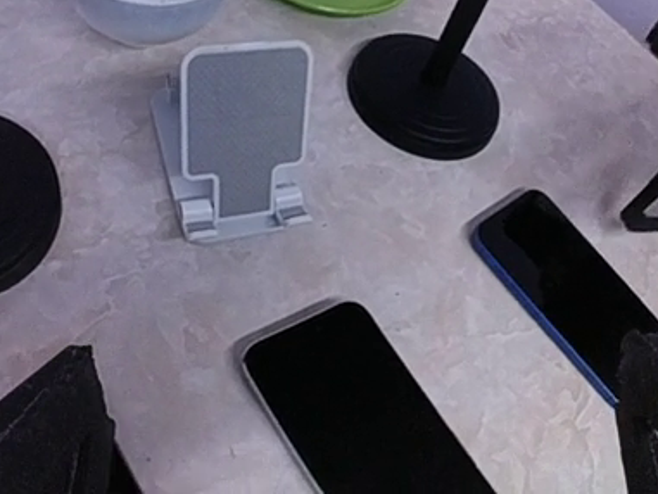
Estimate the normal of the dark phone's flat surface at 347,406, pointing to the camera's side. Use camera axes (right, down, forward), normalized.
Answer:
[0.23, -0.47, -0.85]
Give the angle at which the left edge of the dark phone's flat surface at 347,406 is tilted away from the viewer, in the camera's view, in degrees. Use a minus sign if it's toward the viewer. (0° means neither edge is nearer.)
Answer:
-15
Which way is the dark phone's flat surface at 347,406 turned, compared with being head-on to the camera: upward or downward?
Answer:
upward
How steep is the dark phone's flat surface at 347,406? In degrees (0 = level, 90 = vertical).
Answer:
2°
